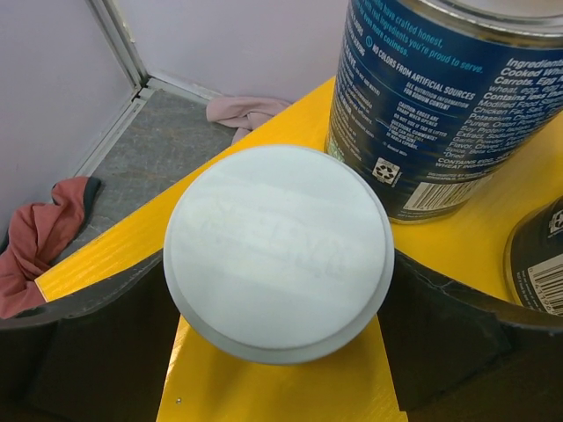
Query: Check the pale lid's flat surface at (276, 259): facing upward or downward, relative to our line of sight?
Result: up
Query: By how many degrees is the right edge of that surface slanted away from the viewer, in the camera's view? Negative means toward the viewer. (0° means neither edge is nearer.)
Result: -2
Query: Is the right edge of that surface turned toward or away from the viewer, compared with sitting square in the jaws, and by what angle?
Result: toward by 1 degree
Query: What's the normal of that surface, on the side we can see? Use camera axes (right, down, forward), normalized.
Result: [-0.02, -0.40, -0.92]
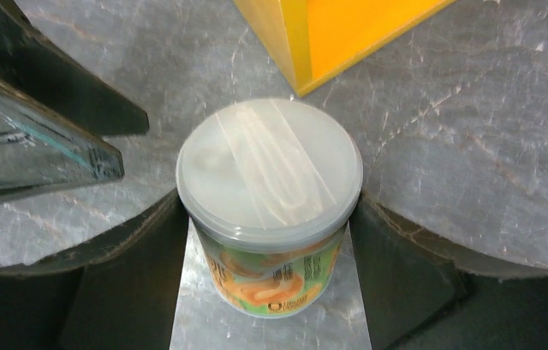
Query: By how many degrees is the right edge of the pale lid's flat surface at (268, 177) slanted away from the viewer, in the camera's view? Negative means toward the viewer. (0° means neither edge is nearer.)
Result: -4
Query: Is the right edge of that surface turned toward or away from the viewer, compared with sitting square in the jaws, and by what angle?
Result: toward by 3 degrees
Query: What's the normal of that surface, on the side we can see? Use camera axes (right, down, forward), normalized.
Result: [-0.05, -0.60, -0.80]
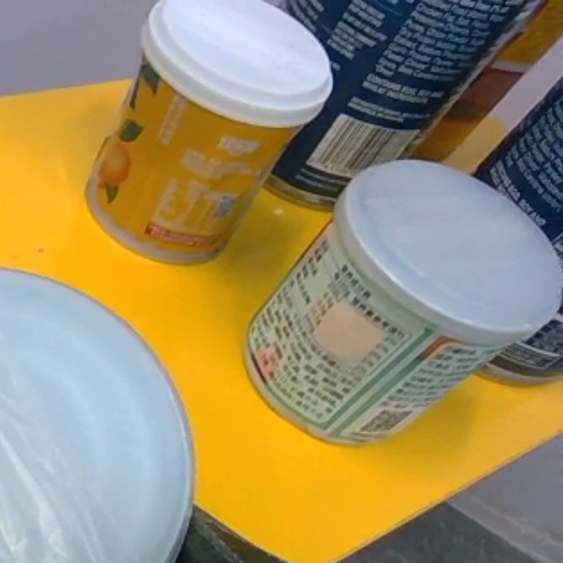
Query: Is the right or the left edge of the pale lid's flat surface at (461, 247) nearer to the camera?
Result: left
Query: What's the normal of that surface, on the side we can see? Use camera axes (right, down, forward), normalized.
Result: [0.47, -0.64, -0.60]
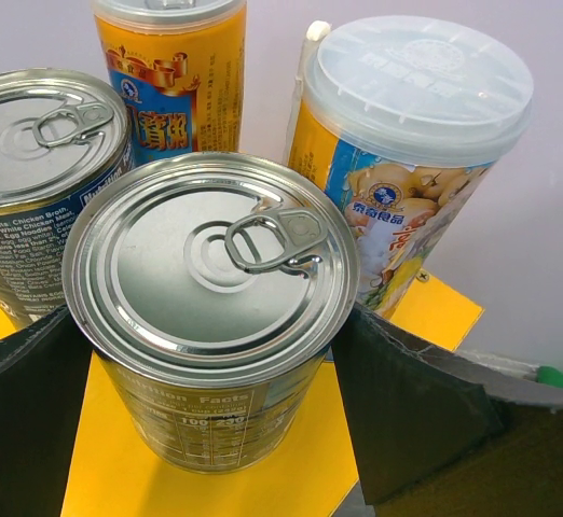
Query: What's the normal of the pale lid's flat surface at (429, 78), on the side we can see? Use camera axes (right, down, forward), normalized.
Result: [0.12, -0.54, -0.83]
